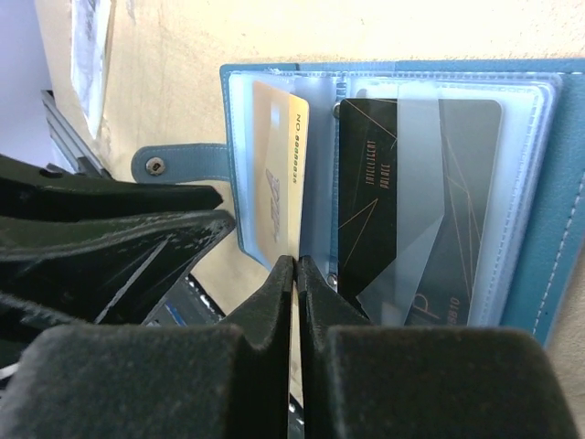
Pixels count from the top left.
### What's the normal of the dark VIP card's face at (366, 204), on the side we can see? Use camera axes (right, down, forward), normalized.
x=-0.73, y=0.21, z=-0.65

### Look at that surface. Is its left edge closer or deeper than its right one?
Deeper.

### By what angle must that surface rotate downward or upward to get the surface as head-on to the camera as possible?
Turn it 13 degrees upward.

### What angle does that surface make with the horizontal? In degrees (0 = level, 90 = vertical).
3 degrees.

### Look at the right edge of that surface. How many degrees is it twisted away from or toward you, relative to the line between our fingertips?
46 degrees toward me.

